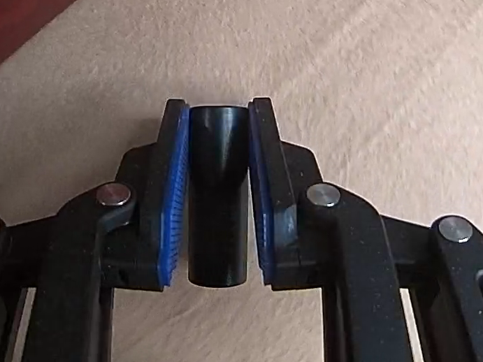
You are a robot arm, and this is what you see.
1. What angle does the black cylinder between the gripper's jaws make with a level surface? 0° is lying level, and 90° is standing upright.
7°
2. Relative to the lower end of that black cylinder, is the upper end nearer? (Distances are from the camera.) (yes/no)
yes
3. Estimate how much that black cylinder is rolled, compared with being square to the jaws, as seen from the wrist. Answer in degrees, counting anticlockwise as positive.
-1
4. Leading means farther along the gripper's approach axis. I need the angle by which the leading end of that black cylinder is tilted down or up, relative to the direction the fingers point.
up by 59°
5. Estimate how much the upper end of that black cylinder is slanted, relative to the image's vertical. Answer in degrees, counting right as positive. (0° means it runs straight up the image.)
1
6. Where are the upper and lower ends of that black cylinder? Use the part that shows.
(219,106) and (216,287)
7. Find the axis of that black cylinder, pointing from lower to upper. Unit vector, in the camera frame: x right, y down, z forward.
x=0.01, y=-0.99, z=-0.13
